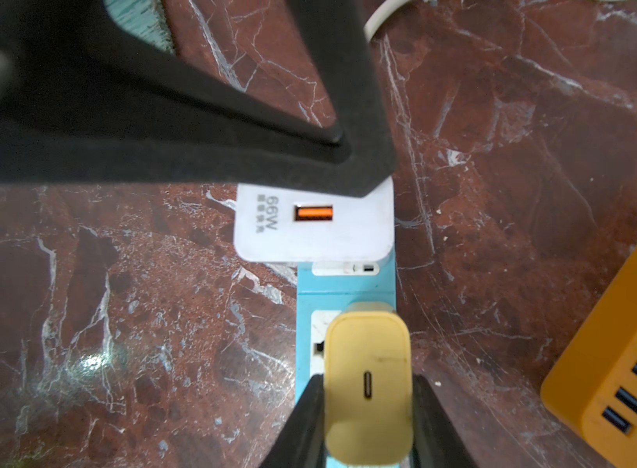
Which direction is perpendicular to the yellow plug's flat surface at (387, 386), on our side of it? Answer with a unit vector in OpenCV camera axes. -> [-0.22, -0.18, -0.96]
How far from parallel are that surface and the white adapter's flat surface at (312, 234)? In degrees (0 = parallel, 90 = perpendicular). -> 3 deg
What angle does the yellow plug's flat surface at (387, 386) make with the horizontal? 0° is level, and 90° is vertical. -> 5 deg
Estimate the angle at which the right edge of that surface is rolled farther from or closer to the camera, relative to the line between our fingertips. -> 2 deg closer
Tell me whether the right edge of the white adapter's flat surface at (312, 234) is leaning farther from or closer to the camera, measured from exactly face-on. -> closer
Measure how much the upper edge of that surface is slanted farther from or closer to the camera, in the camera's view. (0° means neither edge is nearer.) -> 8 deg farther
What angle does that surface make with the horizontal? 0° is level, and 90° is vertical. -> 3 deg
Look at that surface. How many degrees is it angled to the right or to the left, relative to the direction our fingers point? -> 4 deg left
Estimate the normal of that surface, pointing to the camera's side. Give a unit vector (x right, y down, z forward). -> [-0.23, -0.14, -0.96]
